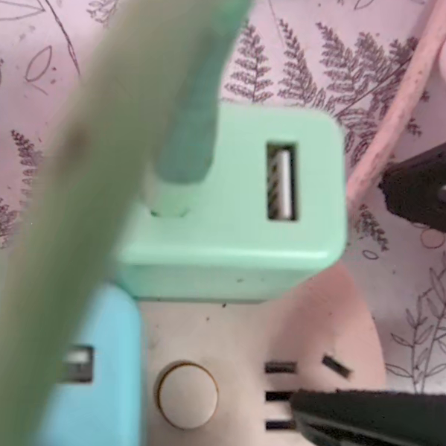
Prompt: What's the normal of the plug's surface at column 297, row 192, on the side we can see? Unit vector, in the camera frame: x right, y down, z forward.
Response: (0.14, -0.19, -0.97)

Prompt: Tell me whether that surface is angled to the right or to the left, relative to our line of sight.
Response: right

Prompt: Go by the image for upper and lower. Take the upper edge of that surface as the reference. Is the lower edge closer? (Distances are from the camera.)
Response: yes

